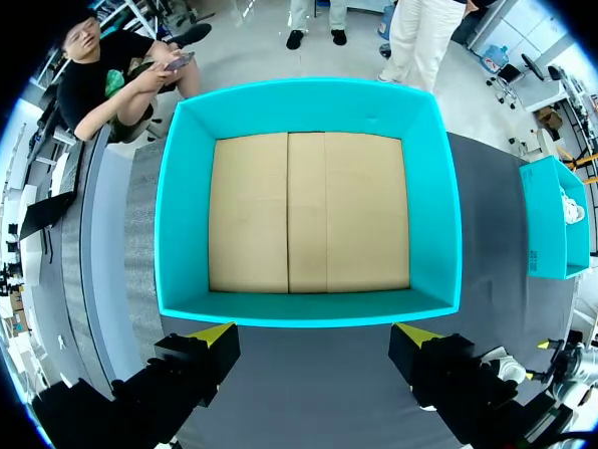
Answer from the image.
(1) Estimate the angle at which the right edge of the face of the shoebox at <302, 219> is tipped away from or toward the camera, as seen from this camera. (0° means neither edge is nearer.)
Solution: Toward by 3°.
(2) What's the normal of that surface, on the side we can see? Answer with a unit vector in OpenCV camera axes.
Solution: x=-0.06, y=-0.11, z=-0.99
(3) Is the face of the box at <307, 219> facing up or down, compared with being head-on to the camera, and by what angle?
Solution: Up by 8°.
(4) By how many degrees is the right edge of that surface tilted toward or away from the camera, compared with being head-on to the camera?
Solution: Toward by 1°.
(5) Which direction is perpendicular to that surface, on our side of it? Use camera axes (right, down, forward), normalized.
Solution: x=-0.06, y=-0.11, z=-0.99
